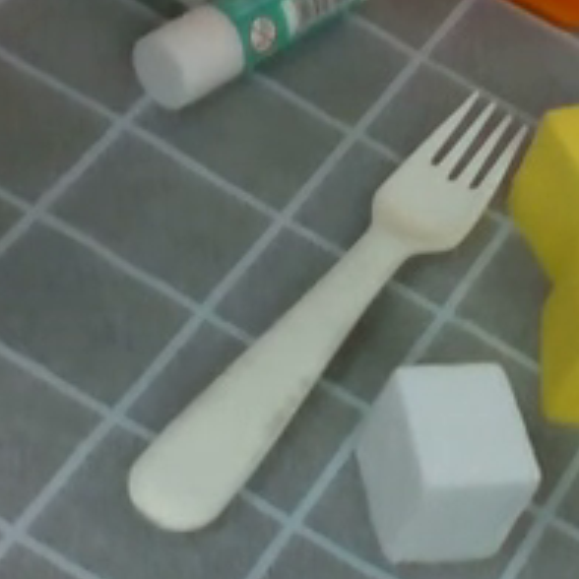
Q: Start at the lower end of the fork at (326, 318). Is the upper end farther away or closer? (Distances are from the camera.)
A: farther away
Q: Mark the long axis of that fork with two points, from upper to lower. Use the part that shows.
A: (504, 113) and (149, 520)
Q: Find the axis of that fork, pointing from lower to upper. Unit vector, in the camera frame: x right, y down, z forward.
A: [0.52, -0.56, 0.65]
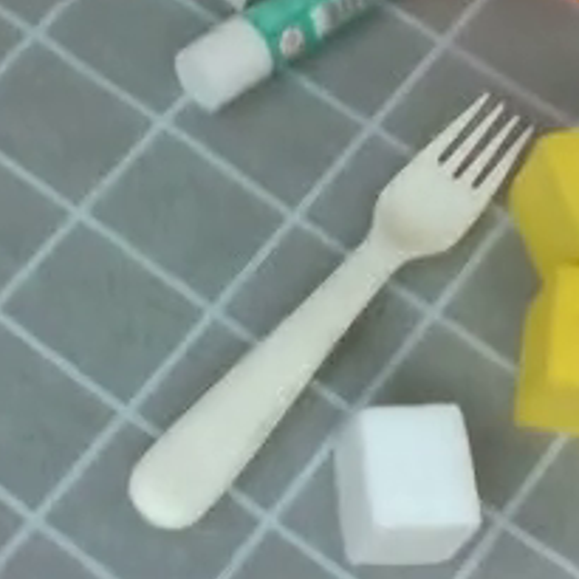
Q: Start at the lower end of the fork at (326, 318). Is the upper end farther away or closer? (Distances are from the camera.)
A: farther away
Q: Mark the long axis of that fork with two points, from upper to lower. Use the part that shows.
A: (512, 112) and (145, 518)
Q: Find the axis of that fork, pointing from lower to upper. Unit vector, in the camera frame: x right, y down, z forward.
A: [0.60, -0.65, 0.47]
